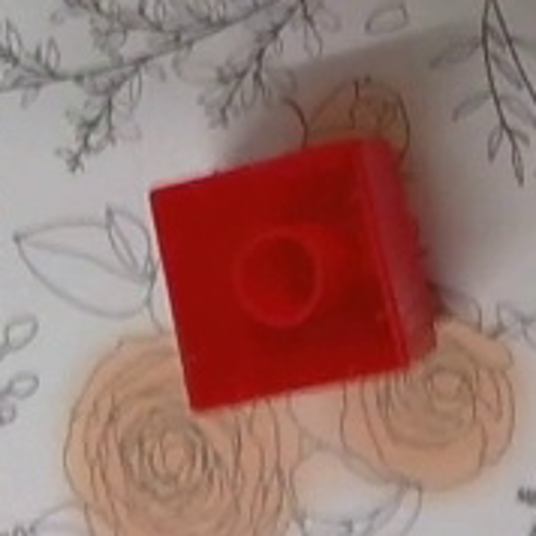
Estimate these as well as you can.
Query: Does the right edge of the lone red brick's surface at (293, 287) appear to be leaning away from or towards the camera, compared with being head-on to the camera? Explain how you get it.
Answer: Normal (right, down, forward): [-0.33, 0.08, -0.94]
Result: Towards
